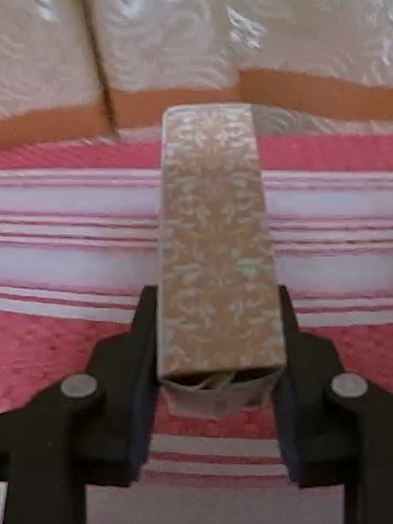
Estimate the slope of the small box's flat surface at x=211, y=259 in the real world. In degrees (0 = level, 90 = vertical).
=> 16°
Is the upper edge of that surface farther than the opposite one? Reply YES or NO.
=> YES
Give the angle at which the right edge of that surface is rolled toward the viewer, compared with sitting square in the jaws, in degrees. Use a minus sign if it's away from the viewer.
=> 6
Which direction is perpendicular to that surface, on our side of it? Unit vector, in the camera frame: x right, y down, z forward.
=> [-0.12, -0.49, -0.87]
